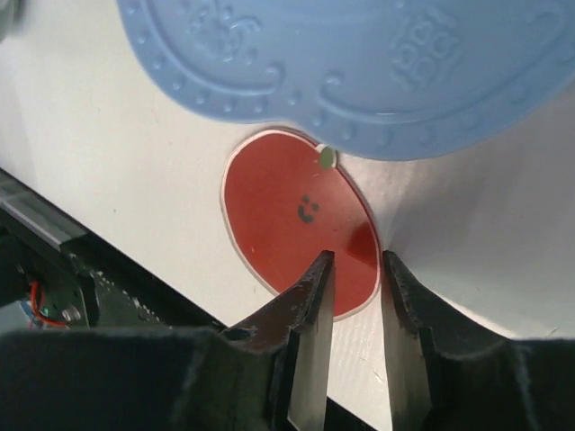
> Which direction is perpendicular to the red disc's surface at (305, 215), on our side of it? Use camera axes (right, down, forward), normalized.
(-0.63, 0.34, -0.70)
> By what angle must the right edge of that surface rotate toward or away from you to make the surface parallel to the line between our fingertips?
Turn it 29 deg away from me.
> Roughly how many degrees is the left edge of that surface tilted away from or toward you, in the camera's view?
39 deg away from me.
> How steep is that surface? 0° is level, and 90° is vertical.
0 deg.
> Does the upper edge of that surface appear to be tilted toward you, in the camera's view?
Yes.
